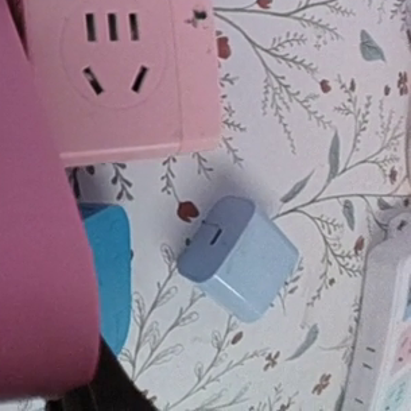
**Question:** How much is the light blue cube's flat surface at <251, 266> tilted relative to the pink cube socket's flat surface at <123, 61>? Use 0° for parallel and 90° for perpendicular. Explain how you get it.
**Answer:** Normal (right, down, forward): x=0.59, y=0.18, z=-0.79
Other normal: x=0.56, y=0.17, z=-0.81
Result: 2 degrees

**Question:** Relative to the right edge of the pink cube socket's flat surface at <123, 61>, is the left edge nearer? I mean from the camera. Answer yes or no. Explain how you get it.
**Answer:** Normal (right, down, forward): x=0.56, y=0.17, z=-0.81
Result: Yes

